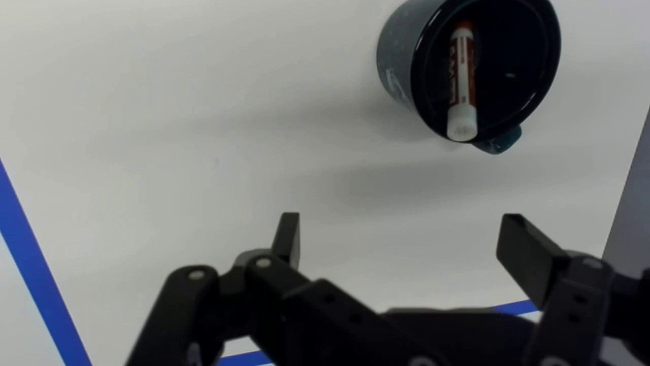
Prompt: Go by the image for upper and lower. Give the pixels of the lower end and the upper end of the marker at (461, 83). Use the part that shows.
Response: (462, 141) and (461, 22)

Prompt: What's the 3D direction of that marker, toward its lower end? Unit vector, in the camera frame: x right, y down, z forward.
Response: x=-0.16, y=0.88, z=-0.45

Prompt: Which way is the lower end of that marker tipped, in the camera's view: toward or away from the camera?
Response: Toward

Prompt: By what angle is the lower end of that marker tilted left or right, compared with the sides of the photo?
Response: 0 degrees

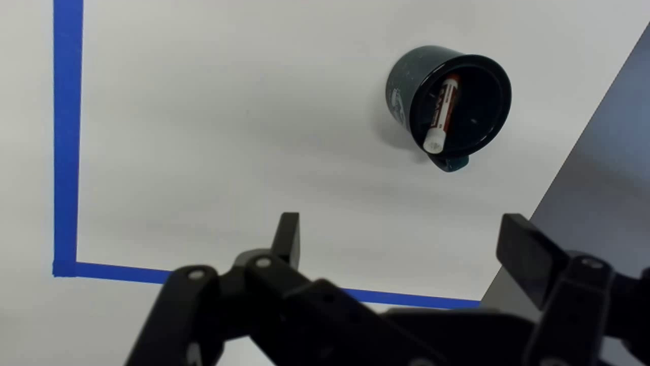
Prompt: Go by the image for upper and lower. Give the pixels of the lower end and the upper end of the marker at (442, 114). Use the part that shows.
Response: (431, 153) and (453, 73)

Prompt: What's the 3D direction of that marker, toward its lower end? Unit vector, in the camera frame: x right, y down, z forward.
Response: x=-0.35, y=0.80, z=-0.50

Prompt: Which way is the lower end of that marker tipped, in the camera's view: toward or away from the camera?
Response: Toward

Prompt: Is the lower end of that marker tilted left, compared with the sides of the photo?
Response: Yes

